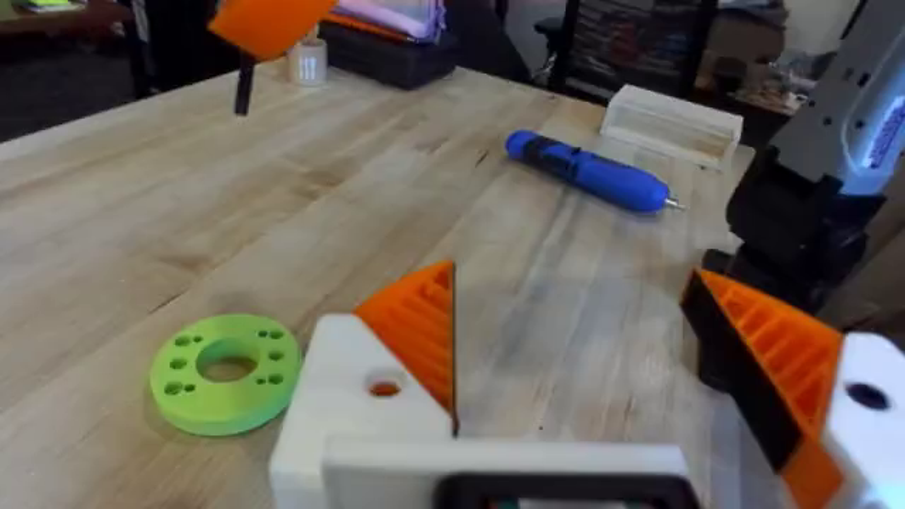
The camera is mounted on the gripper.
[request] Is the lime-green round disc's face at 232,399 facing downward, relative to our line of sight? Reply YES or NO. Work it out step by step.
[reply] Normal (right, down, forward): x=0.14, y=-0.76, z=-0.63
Result: NO
